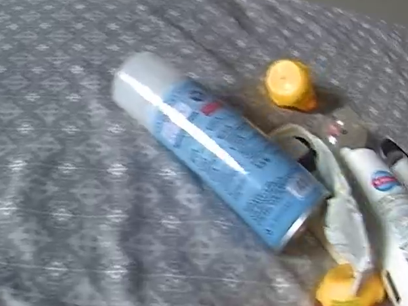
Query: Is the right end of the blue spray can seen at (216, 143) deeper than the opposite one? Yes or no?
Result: No.
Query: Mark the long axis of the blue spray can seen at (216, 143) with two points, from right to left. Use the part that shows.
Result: (302, 228) and (122, 66)
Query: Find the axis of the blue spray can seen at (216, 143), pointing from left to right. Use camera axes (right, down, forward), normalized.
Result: x=0.70, y=0.63, z=-0.34
